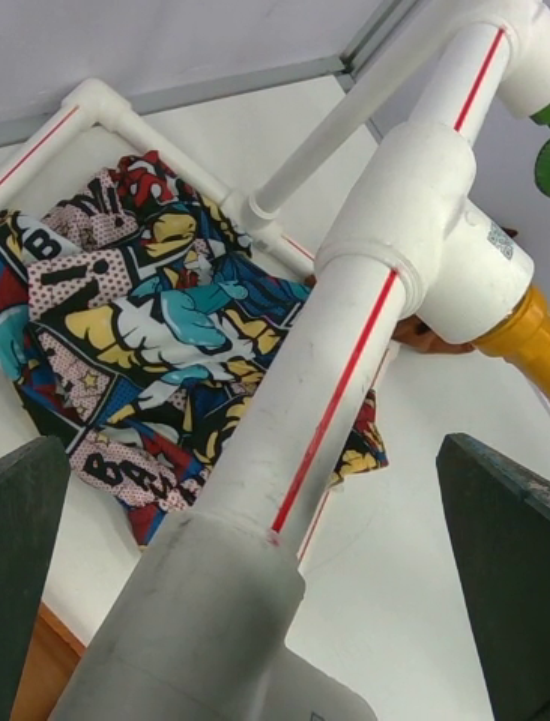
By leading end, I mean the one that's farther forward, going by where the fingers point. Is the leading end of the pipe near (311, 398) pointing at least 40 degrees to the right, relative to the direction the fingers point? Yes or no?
no
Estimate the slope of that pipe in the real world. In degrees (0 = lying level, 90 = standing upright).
3 degrees
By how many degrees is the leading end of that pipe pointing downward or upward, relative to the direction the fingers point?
0 degrees
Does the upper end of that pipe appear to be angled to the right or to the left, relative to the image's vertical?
to the right
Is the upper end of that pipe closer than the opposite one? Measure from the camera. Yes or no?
no
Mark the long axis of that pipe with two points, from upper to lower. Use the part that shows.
(376, 260) and (245, 536)
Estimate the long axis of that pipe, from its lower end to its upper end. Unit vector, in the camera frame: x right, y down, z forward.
(0.38, -0.71, 0.59)
